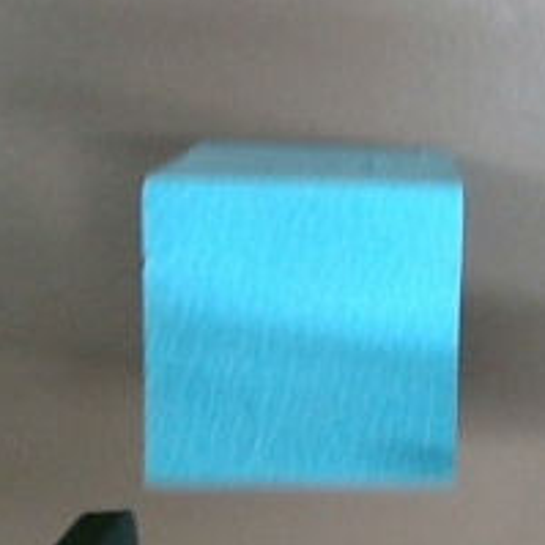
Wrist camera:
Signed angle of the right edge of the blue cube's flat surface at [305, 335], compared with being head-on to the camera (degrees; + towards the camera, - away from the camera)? 5
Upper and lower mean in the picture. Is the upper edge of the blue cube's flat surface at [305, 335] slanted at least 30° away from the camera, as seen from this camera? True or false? false
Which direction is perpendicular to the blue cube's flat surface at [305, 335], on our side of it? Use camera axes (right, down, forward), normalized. x=-0.12, y=0.23, z=-0.97
